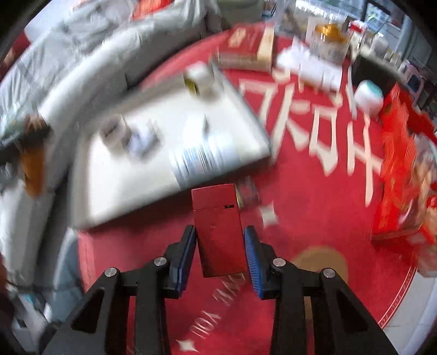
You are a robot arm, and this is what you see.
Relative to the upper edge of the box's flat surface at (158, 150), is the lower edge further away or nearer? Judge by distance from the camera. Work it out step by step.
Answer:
Normal (right, down, forward): x=-0.11, y=-0.39, z=-0.91
Result: Nearer
